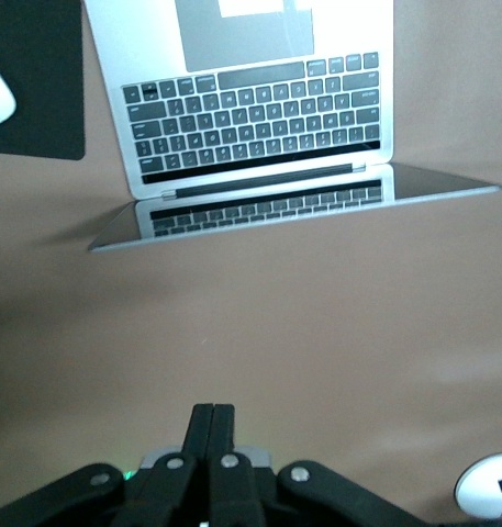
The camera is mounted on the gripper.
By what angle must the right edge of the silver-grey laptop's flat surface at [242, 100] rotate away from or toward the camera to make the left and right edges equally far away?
turn it toward the camera by 6 degrees
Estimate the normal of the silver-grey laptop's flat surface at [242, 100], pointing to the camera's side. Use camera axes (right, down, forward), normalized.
(0.12, 0.37, -0.92)
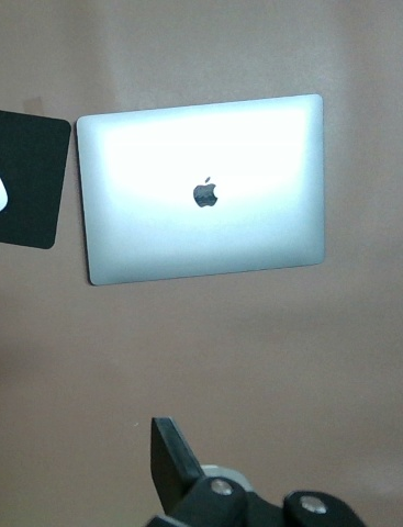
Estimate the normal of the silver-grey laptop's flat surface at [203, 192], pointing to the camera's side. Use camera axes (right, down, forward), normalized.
(0.32, 0.13, -0.94)
